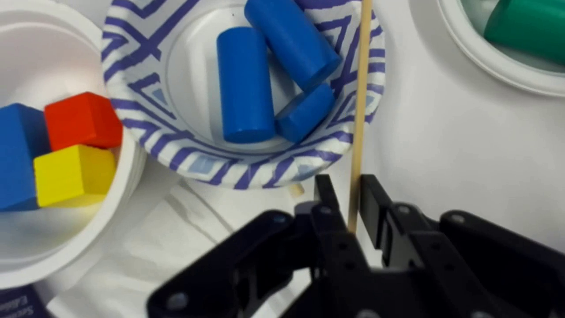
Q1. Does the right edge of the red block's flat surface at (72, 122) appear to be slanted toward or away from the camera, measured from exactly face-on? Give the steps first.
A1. Normal (right, down, forward): [-0.19, -0.11, -0.98]
Result: toward

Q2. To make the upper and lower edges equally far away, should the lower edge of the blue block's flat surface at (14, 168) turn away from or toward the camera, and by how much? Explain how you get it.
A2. Normal (right, down, forward): [-0.04, -0.12, -0.99]
Result: turn it away from the camera by 7°

